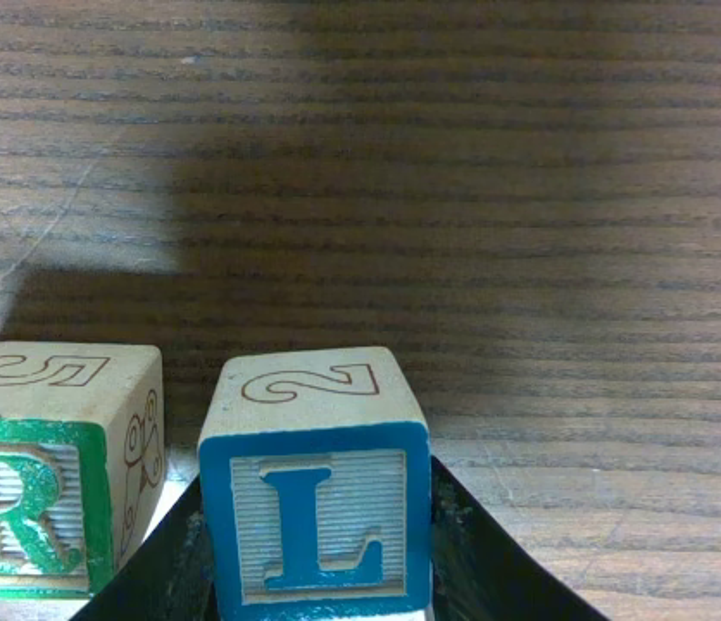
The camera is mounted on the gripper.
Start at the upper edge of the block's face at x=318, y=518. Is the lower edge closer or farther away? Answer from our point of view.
farther away
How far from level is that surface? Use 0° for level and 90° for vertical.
4°
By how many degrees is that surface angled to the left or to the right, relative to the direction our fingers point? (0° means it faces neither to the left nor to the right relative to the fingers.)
3° right
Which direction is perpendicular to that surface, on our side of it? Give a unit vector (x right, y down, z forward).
[0.14, 0.19, -0.97]
